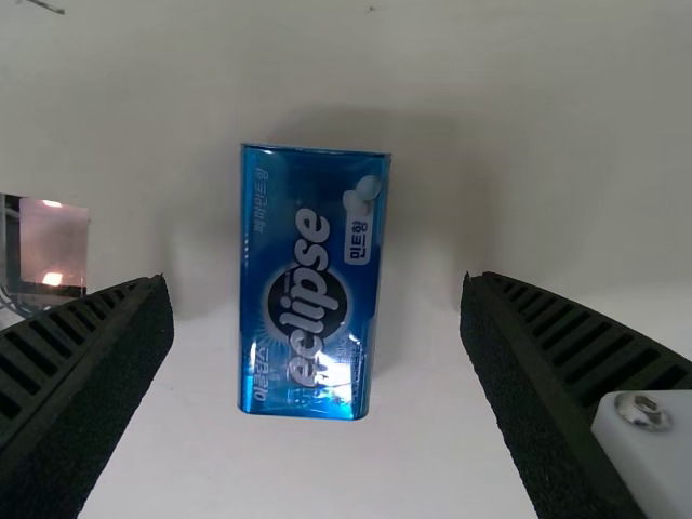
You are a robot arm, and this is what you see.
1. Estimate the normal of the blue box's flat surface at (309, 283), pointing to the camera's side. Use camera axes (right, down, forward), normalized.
[0.03, 0.23, -0.97]
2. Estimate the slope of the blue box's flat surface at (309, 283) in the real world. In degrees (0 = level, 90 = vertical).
2 deg
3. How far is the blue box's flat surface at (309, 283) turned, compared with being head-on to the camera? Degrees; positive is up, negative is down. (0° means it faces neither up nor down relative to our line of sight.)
-17
